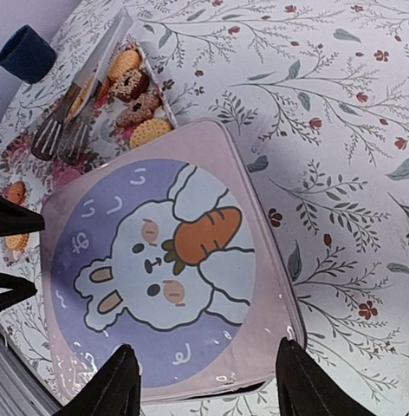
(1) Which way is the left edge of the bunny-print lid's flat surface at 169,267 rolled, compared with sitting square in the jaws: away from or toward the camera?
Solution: Away.
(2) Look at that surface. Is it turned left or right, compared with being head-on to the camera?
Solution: Left.
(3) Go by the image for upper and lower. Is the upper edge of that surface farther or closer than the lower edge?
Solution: Farther.
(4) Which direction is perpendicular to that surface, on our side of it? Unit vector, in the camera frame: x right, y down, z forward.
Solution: x=-0.33, y=-0.33, z=-0.89
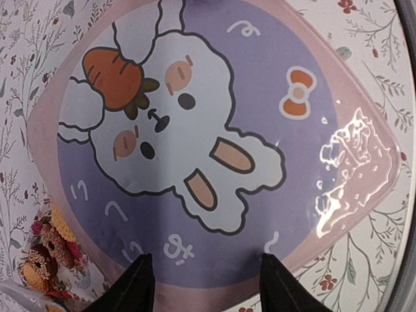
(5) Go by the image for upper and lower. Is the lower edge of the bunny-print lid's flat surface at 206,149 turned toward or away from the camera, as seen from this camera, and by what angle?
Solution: 0 deg.
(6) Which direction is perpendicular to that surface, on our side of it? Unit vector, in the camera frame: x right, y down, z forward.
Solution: x=-0.22, y=0.03, z=-0.97
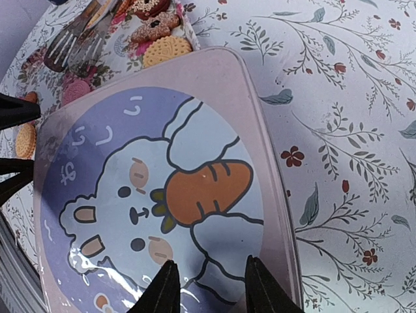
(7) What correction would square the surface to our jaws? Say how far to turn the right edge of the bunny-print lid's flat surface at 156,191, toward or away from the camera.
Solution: Turn it away from the camera by 13 deg.
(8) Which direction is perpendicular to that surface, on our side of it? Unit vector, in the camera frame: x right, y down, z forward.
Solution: x=-0.25, y=-0.21, z=-0.95
